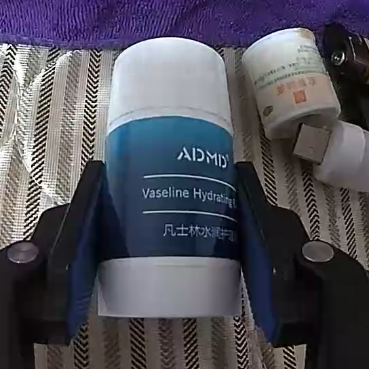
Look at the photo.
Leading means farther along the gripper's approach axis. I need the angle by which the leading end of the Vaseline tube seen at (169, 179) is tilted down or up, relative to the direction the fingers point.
41 degrees up

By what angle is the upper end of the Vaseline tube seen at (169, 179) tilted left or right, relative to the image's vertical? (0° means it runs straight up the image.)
2 degrees left

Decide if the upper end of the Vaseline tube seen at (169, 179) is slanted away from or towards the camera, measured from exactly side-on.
away from the camera

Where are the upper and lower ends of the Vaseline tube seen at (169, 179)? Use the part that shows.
(165, 38) and (174, 319)

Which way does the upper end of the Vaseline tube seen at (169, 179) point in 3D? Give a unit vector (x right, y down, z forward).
[-0.05, -0.95, 0.31]

